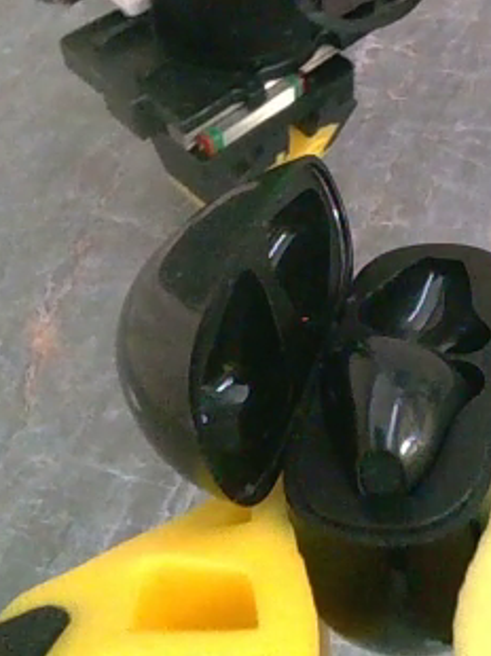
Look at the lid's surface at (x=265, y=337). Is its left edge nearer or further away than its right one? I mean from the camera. nearer
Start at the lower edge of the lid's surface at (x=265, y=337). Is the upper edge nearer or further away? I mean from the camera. further away
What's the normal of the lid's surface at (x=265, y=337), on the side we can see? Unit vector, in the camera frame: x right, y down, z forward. (0.85, -0.12, -0.51)
